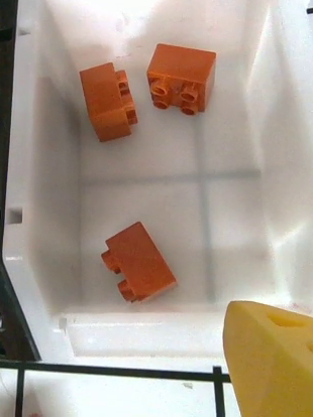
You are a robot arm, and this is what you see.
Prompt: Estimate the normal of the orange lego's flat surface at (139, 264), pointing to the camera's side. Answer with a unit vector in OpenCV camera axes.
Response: x=-0.09, y=-0.24, z=-0.97

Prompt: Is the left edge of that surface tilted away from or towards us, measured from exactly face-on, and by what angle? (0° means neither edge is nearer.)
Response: away by 7°

